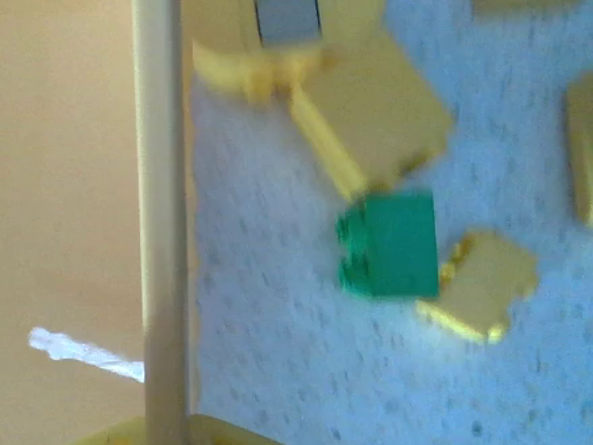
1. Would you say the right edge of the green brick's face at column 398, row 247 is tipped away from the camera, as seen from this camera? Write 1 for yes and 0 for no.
1
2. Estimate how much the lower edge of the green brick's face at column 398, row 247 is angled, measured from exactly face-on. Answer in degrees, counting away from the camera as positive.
-3
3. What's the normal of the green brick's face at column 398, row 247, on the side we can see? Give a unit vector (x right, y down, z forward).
(0.08, -0.10, -0.99)
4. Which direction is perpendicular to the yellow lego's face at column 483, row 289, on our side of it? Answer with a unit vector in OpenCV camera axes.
(0.09, -0.10, -0.99)
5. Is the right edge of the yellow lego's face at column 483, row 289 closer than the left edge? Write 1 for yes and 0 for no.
0
